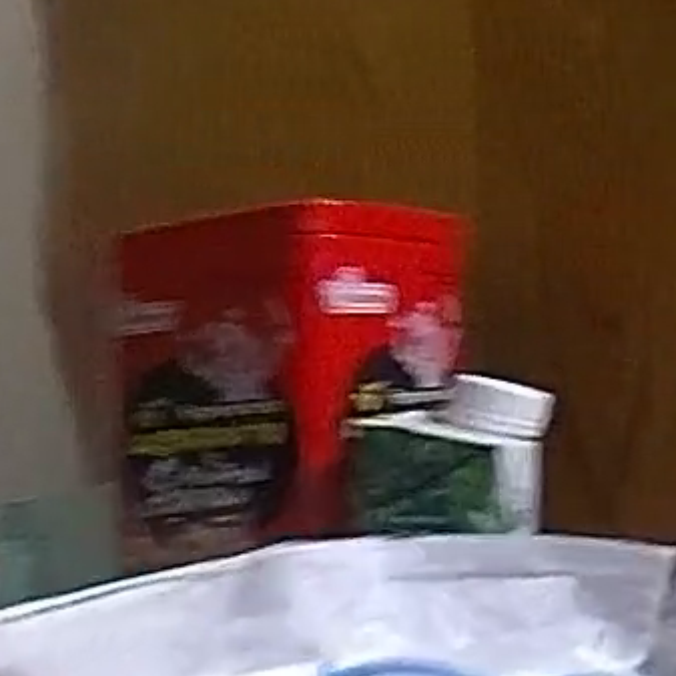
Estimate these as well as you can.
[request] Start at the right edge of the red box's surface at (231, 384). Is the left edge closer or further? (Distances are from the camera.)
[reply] further
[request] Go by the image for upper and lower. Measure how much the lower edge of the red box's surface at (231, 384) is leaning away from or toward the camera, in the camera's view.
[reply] toward the camera by 3 degrees
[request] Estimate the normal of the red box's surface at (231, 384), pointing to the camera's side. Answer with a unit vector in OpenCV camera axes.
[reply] x=-0.65, y=-0.07, z=-0.76
